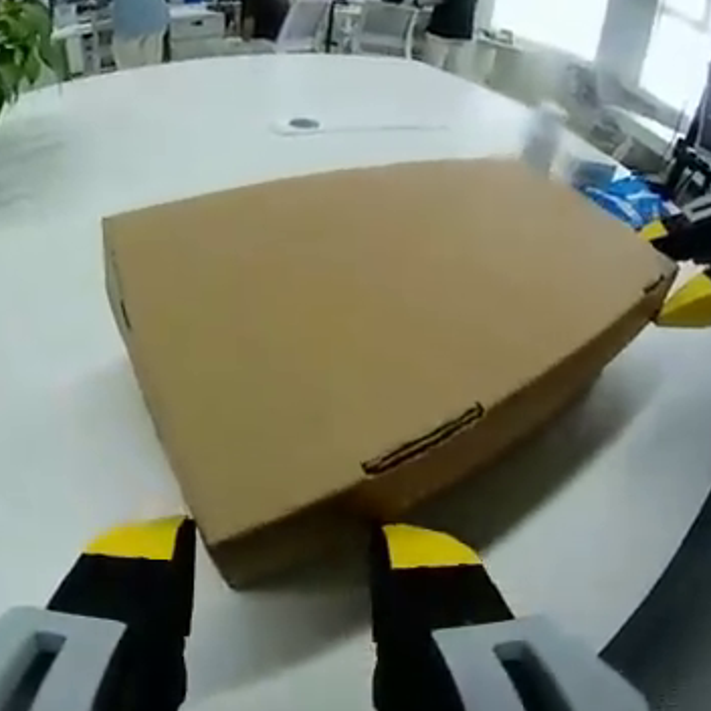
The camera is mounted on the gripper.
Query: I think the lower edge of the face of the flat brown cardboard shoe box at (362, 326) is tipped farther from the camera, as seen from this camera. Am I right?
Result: Nope
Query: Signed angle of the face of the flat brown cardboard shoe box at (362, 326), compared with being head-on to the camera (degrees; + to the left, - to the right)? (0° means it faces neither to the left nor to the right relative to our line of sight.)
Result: -13
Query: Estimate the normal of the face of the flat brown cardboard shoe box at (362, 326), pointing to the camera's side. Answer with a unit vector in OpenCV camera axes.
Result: [0.15, -0.63, -0.76]
